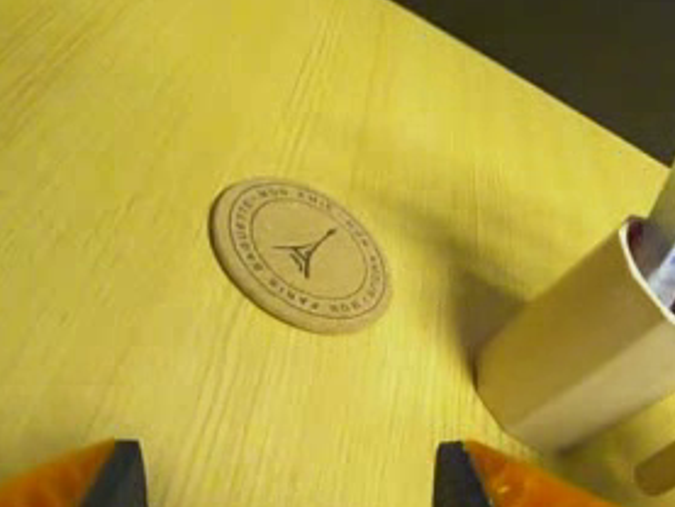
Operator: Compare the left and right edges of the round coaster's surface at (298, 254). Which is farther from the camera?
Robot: right
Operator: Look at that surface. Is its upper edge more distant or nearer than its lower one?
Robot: more distant
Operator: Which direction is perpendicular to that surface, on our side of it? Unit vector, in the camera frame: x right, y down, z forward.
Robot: (0.51, -0.57, -0.64)
